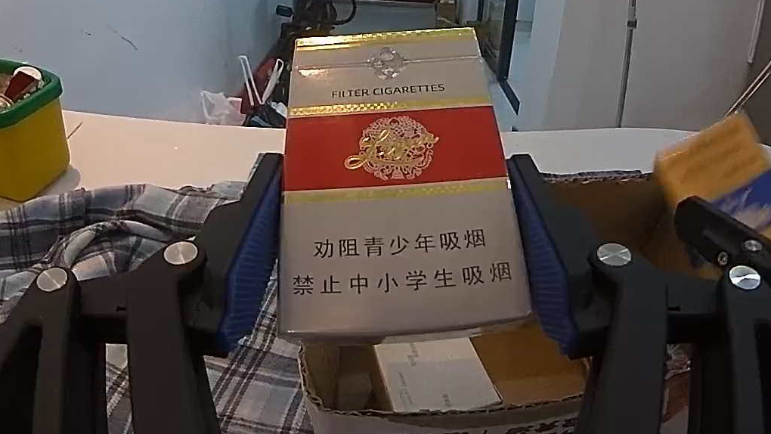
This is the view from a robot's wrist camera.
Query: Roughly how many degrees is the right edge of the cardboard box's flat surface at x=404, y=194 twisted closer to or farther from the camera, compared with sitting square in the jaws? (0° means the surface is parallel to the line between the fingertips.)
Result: closer to the camera by 2 degrees
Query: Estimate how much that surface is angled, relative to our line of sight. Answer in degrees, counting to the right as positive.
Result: -1
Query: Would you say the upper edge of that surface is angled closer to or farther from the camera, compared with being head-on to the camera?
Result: farther from the camera
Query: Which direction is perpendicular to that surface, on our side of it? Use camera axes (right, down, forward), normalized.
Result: [-0.05, -0.34, -0.94]
